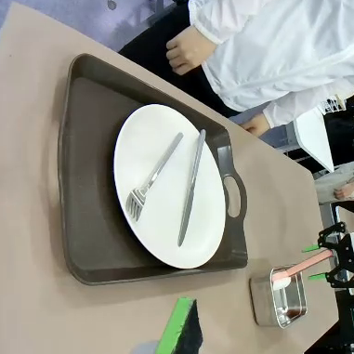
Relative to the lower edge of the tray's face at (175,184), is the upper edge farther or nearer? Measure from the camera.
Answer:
farther
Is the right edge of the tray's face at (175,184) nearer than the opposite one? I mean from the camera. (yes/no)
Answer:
no
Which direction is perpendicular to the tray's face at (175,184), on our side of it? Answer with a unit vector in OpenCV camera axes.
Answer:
(0.71, -0.26, -0.65)
